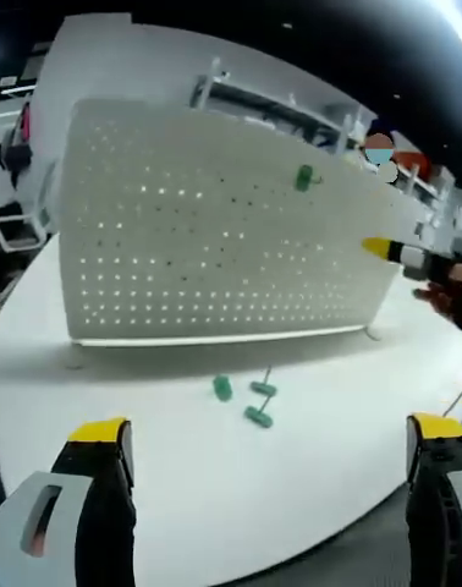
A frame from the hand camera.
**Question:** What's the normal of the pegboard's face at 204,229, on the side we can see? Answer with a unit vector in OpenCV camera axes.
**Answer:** [0.32, 0.51, -0.80]

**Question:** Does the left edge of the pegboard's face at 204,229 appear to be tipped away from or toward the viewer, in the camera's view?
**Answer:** toward

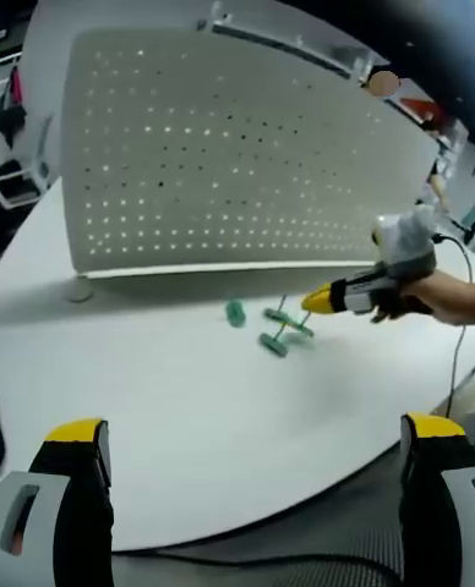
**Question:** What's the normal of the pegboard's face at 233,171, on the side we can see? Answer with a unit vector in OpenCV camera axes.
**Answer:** [0.33, 0.67, -0.67]

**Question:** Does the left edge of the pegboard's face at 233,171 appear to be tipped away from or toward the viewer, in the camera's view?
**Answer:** toward

